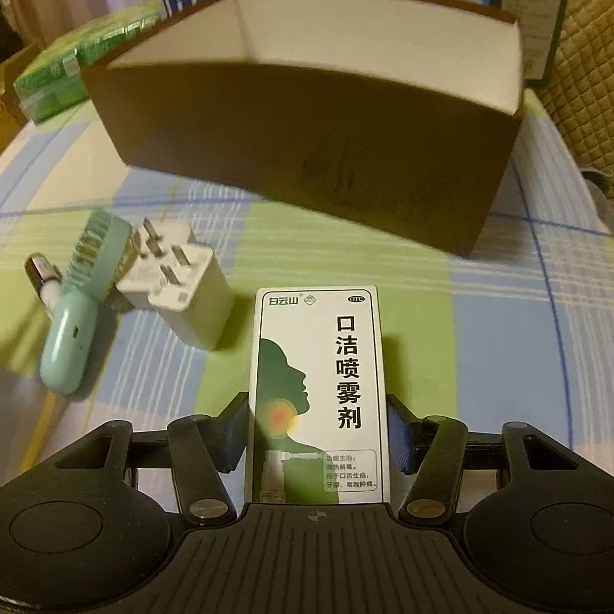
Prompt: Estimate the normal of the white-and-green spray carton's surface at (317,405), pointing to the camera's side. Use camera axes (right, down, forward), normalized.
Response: (-0.07, -0.48, -0.87)

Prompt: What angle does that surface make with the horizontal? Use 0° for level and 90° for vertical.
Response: 2 deg

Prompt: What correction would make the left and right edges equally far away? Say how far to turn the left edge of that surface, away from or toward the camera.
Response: Turn it 3 deg toward the camera

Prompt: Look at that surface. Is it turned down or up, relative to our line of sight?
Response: Up

